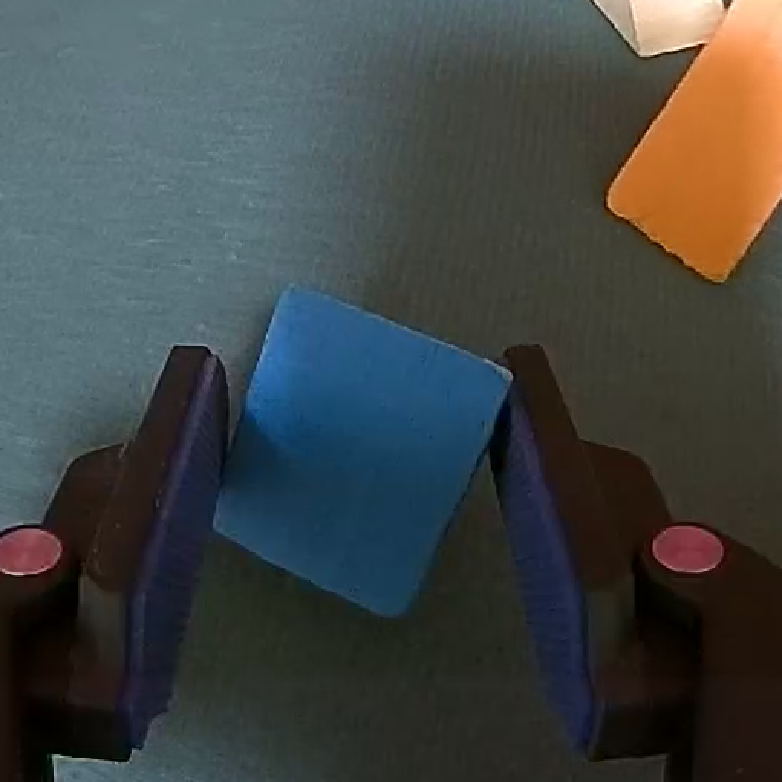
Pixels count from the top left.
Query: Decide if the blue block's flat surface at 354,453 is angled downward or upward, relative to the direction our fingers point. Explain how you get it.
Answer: Normal (right, down, forward): (-0.30, 0.32, -0.90)
Fingers: (-0.04, -0.52, 0.85)
Result: up
